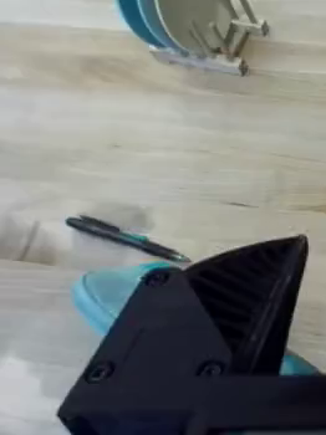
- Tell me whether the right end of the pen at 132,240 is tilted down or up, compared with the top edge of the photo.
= Down
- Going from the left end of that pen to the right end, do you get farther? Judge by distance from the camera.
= Nope
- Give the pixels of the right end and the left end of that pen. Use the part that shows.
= 189,261 and 67,217
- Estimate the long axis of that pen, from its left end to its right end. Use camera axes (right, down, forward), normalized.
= (0.76, 0.30, -0.57)
